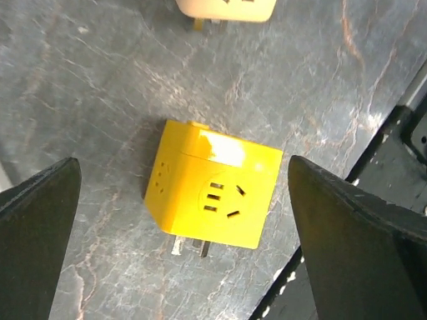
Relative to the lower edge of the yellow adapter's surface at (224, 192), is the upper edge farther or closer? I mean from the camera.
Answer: Closer.
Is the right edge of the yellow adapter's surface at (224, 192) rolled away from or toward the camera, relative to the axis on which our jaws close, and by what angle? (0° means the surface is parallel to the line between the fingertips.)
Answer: 17 deg away from the camera.
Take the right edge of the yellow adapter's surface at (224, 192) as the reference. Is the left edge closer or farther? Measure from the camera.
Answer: Closer.
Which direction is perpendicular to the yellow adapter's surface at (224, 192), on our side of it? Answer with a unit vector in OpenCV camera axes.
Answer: x=0.35, y=0.18, z=-0.92
